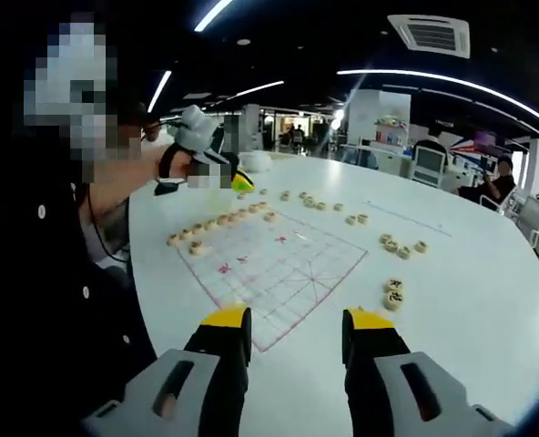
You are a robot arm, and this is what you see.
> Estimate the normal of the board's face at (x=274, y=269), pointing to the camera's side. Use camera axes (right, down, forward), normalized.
[-0.03, -0.90, -0.44]
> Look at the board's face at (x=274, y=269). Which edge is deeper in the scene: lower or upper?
The upper edge
